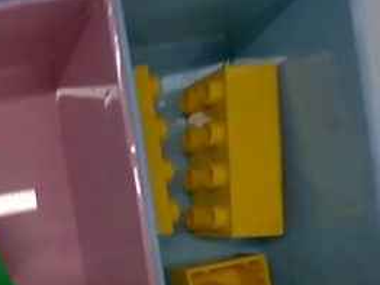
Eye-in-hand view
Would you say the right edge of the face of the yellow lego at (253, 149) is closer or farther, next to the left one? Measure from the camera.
farther
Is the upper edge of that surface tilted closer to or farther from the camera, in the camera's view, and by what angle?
farther by 4°
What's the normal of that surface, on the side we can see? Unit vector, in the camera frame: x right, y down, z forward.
(0.43, -0.08, -0.90)
